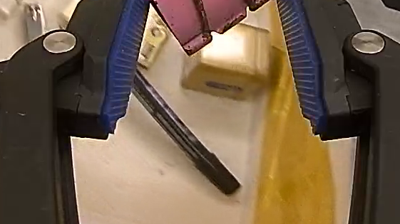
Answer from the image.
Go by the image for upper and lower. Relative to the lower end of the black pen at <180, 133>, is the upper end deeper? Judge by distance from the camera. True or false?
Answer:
False.
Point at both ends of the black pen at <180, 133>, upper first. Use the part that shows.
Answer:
<128, 70> and <236, 192>
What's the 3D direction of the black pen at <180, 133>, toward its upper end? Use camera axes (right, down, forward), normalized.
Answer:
x=-0.62, y=-0.77, z=-0.15
